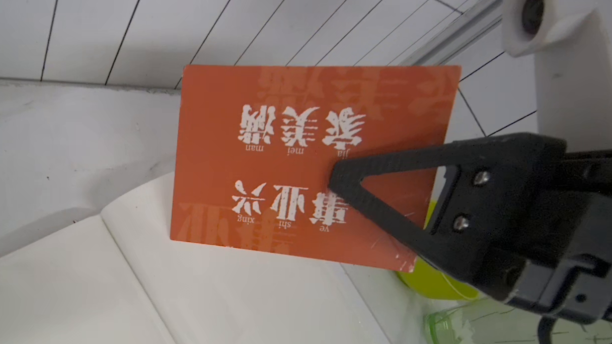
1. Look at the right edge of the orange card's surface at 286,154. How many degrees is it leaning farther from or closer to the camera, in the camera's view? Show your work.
Normal (right, down, forward): [0.12, 0.02, -0.99]
Result: 4 degrees farther.
